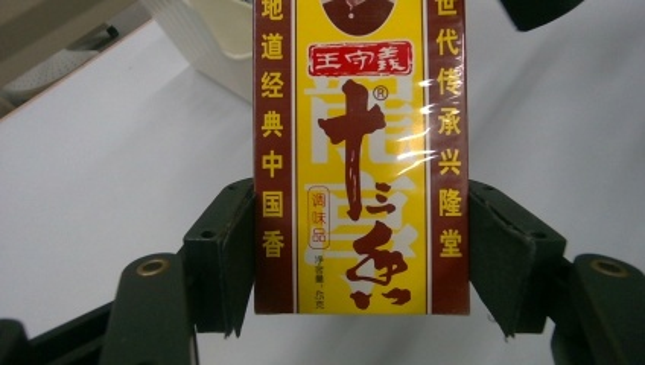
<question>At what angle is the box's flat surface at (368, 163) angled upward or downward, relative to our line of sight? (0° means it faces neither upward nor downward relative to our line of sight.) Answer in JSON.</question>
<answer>{"direction": "up", "degrees": 4}</answer>
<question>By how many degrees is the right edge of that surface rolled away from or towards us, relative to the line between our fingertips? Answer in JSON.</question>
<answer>{"direction": "towards", "degrees": 4}</answer>
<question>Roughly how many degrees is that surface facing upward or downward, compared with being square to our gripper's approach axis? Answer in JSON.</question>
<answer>{"direction": "up", "degrees": 18}</answer>
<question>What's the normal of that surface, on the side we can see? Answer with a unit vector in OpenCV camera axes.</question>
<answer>(-0.06, -0.02, -1.00)</answer>
